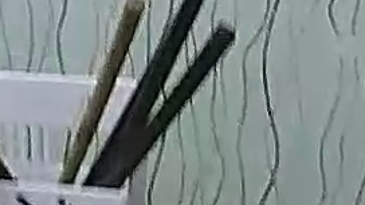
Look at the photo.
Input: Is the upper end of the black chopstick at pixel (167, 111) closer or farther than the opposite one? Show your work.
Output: Ends: upper (231, 27); lower (102, 195)
Axis, lower to upper (right, down, forward): [0.50, -0.63, -0.60]
Result: closer
